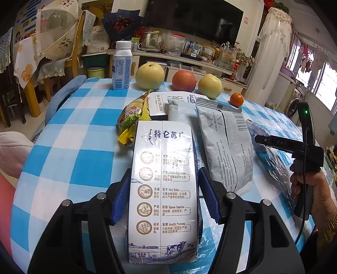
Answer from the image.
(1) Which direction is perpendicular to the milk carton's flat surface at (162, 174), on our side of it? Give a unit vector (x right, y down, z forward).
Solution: x=0.01, y=-0.51, z=-0.86
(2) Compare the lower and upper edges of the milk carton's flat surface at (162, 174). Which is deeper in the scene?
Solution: The upper edge
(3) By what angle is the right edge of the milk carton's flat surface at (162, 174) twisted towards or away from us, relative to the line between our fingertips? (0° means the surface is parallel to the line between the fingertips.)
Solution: 1 deg towards us
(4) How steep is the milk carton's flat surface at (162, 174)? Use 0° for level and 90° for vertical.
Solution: 20 deg
